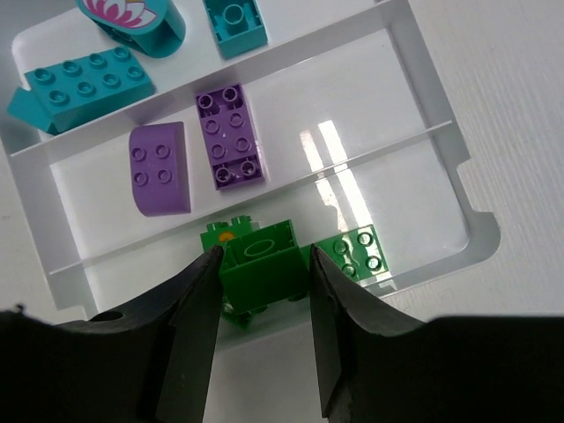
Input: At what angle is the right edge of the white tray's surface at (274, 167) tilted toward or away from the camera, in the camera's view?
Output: Toward the camera by 6°.
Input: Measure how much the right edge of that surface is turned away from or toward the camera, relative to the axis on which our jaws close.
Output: Toward the camera by 5°.
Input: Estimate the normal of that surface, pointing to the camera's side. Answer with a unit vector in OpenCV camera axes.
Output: [-0.09, -0.03, -1.00]
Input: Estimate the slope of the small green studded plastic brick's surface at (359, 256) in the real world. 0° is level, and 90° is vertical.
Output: 11°.
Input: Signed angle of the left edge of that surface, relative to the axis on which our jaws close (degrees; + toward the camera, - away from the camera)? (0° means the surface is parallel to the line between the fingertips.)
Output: 1
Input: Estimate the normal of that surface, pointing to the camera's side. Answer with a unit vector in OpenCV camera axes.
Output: [0.02, -0.20, -0.98]
